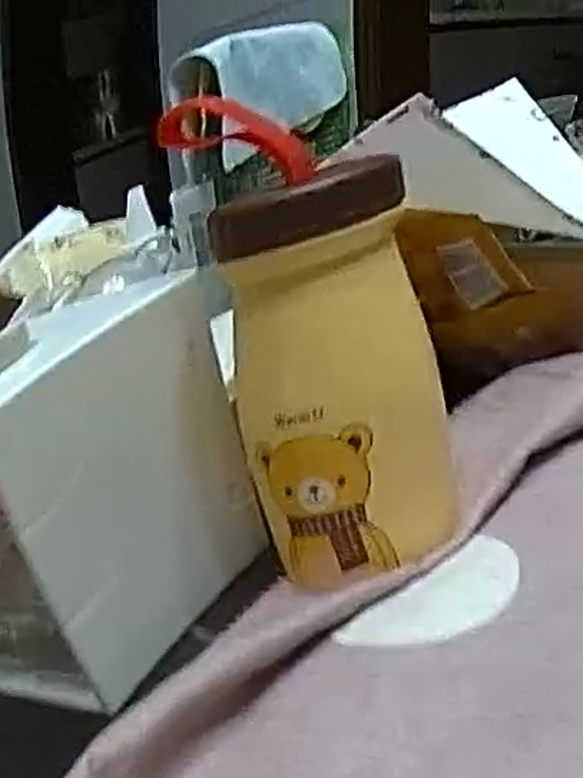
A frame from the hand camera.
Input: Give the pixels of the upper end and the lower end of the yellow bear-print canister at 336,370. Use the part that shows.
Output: 306,170 and 381,572
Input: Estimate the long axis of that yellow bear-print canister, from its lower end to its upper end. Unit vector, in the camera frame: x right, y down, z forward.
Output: x=-0.28, y=-0.94, z=-0.22
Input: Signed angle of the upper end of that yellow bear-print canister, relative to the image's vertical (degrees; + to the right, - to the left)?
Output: -11
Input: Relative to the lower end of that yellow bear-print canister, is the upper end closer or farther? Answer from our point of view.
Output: closer
